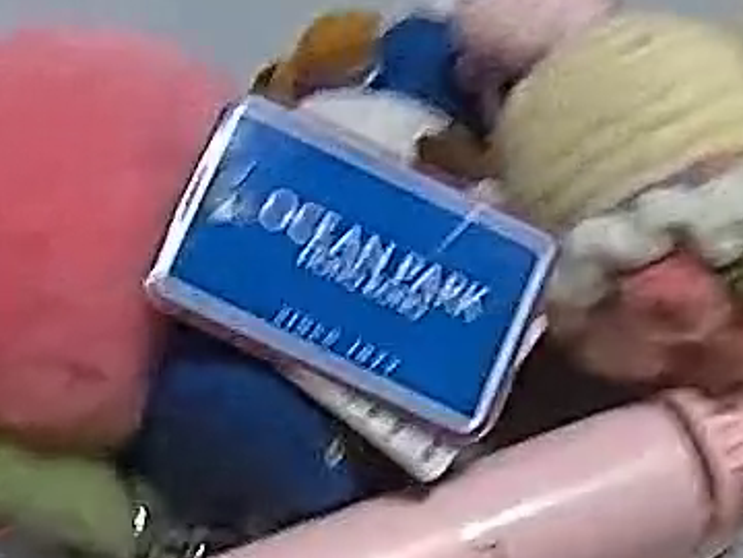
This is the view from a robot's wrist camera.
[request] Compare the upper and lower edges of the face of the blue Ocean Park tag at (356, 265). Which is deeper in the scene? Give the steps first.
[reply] Normal (right, down, forward): (0.25, -0.23, -0.94)
Result: upper
